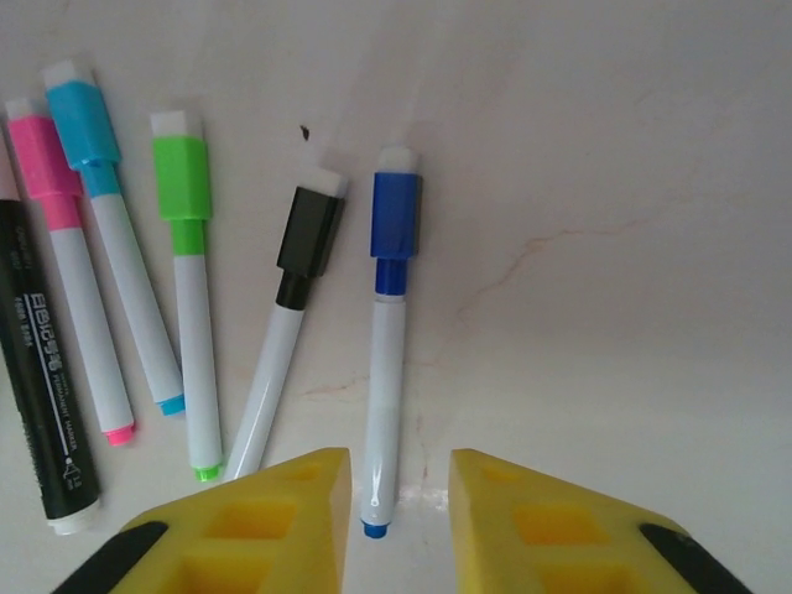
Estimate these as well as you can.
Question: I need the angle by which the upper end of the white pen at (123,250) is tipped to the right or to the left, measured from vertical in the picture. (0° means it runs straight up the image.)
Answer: 18° to the left

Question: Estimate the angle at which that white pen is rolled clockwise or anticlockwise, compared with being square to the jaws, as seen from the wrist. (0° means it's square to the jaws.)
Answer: 17° anticlockwise

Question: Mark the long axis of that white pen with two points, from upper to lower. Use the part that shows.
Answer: (64,61) and (175,413)

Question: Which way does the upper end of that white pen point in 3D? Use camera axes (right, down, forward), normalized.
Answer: (-0.26, -0.96, -0.09)

